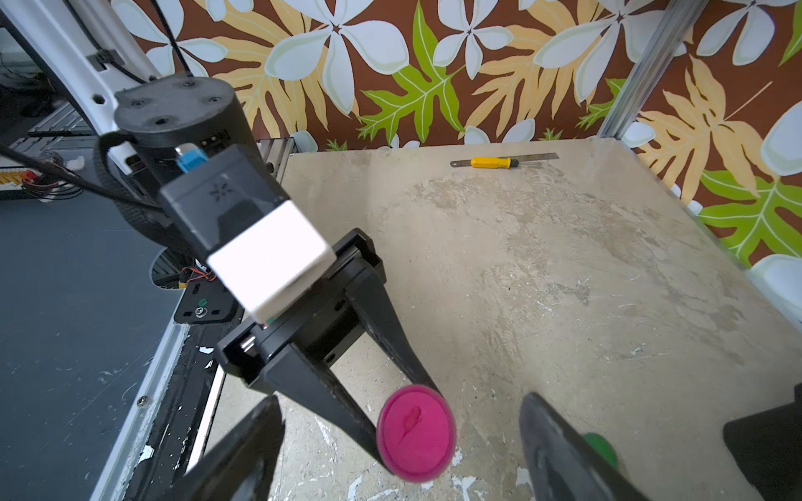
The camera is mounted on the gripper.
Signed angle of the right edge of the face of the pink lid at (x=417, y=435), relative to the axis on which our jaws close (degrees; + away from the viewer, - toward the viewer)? -2
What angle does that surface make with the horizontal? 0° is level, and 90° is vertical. 9°
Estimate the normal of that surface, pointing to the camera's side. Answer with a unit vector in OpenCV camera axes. [-0.03, -0.51, -0.86]
